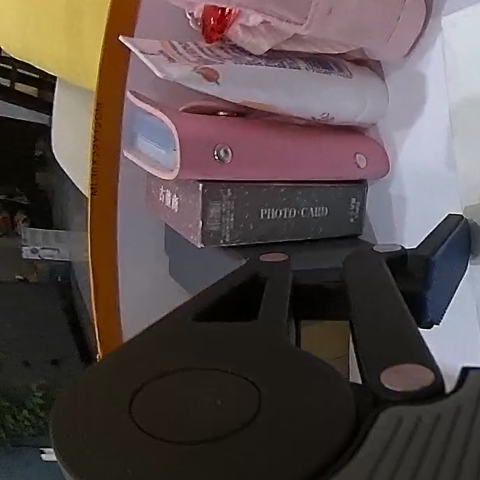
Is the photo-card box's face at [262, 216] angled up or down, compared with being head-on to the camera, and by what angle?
19 degrees down

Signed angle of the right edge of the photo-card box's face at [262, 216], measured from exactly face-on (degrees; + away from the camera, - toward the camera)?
32

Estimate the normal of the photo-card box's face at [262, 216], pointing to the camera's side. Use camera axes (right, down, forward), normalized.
x=0.48, y=0.31, z=-0.82

